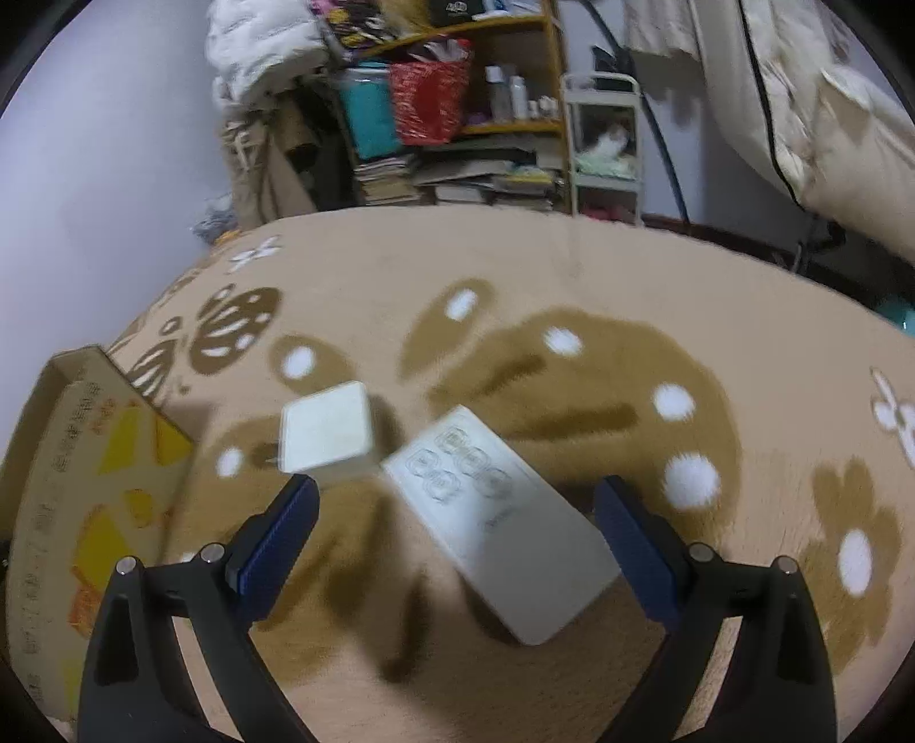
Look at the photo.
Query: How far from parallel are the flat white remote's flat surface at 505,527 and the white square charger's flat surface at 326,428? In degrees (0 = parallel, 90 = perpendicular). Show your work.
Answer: Normal (right, down, forward): [-0.26, -0.65, -0.72]
Other normal: [-0.17, -0.64, -0.75]
Result: 5 deg
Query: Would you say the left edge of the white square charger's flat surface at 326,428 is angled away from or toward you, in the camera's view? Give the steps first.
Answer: Normal (right, down, forward): [-0.17, -0.64, -0.75]
Result: away
